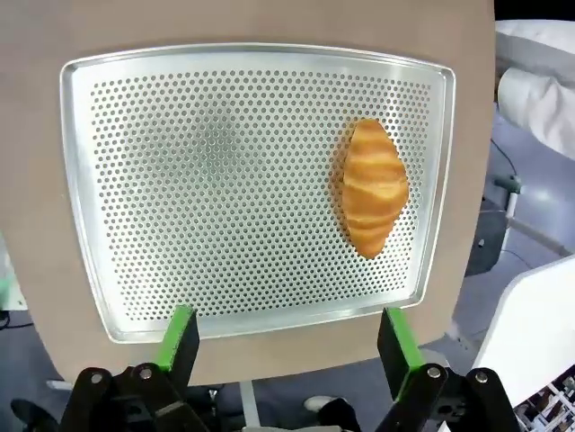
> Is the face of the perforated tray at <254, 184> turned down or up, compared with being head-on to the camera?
down
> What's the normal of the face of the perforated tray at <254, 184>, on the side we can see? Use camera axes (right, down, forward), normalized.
(0.23, 0.33, -0.92)
